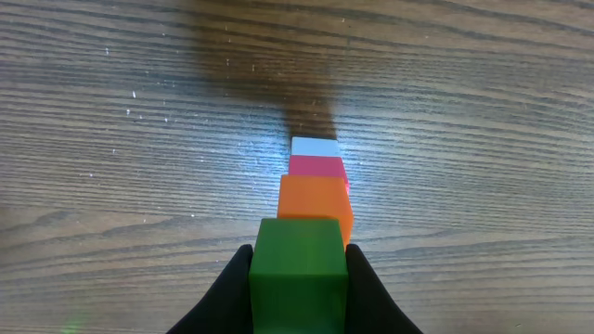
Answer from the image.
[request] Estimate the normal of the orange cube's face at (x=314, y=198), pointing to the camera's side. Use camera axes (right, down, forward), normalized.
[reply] [0.04, -0.83, -0.55]
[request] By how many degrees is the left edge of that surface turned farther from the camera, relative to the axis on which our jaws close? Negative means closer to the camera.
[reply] -1
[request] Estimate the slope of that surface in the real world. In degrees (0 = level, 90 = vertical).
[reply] 84 degrees
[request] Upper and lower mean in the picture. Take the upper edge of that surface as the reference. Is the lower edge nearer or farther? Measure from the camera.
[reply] Nearer
